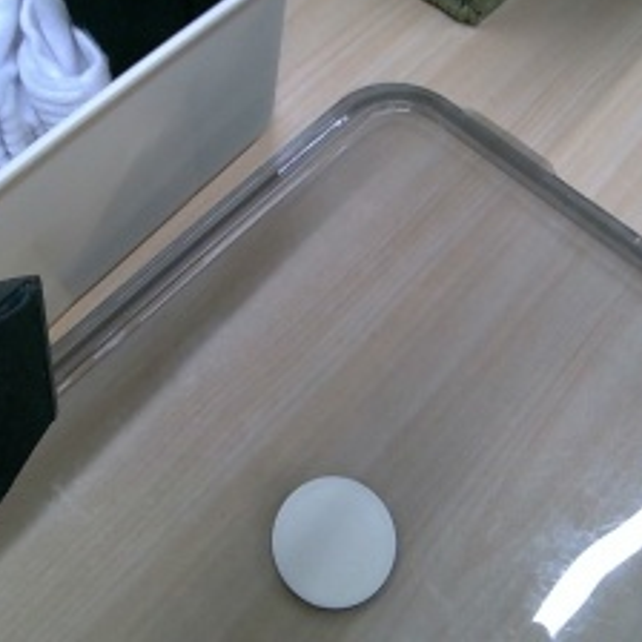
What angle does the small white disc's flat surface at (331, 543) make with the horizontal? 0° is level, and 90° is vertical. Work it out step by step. Normal (right, down, forward): (0.04, -0.35, -0.93)
Up: (0.07, -0.36, -0.93)
Result: 2°
